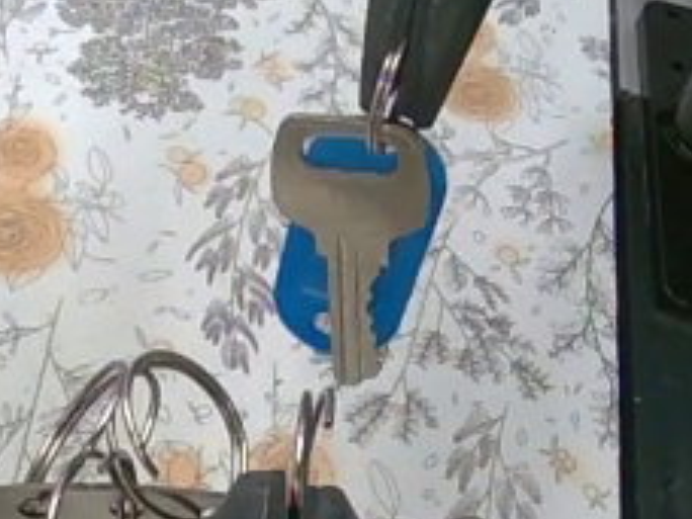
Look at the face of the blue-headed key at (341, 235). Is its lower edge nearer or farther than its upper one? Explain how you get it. Normal (right, down, forward): x=-0.18, y=0.61, z=-0.77
Result: farther
